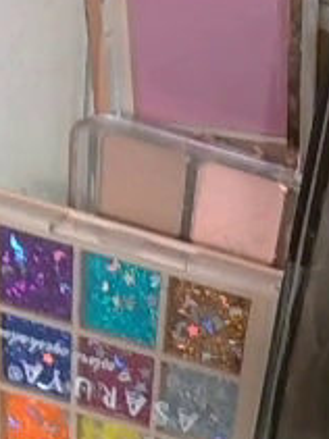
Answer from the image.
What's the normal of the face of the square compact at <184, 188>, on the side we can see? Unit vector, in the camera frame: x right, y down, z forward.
x=-0.40, y=-0.12, z=-0.91
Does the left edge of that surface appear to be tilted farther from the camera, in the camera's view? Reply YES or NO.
YES
